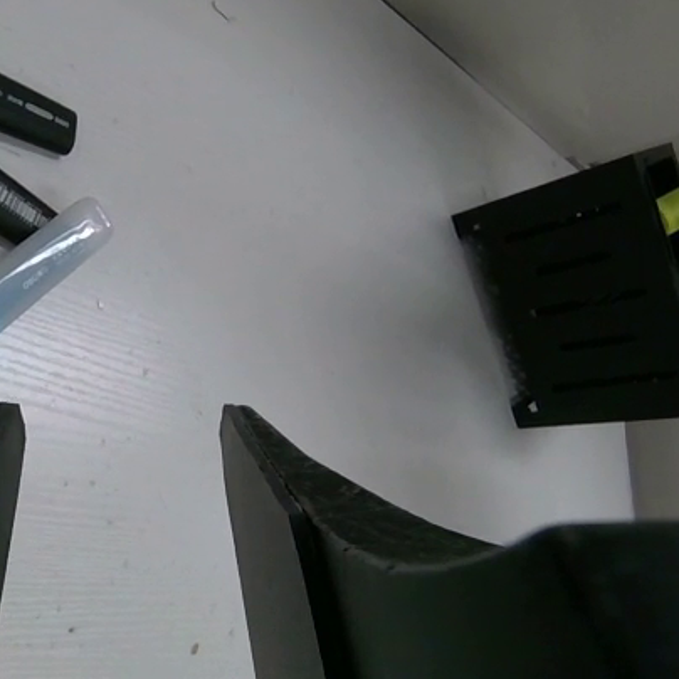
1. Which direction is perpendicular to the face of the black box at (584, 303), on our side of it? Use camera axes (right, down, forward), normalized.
x=-0.55, y=0.25, z=-0.80
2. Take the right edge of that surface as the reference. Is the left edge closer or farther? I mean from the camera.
Farther
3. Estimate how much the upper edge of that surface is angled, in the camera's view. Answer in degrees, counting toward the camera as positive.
12
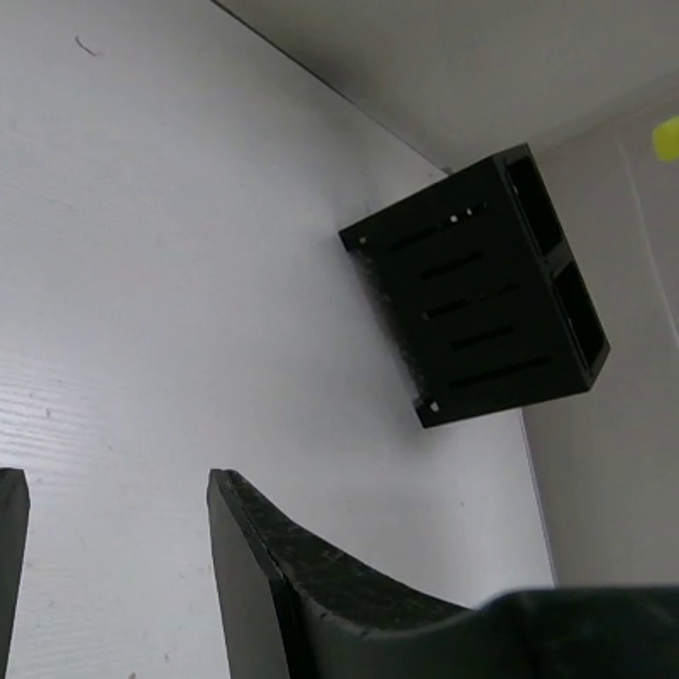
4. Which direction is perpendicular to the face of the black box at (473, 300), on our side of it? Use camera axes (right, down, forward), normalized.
x=-0.43, y=0.27, z=-0.86
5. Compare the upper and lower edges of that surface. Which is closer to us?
The upper edge
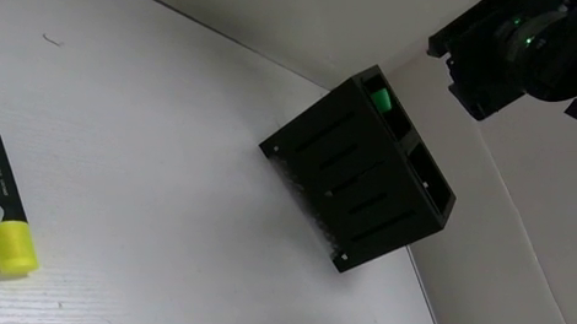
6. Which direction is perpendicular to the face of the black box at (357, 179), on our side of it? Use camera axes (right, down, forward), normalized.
x=-0.39, y=0.24, z=-0.89
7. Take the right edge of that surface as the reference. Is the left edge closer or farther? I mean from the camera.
Farther
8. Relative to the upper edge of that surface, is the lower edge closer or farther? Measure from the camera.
Farther
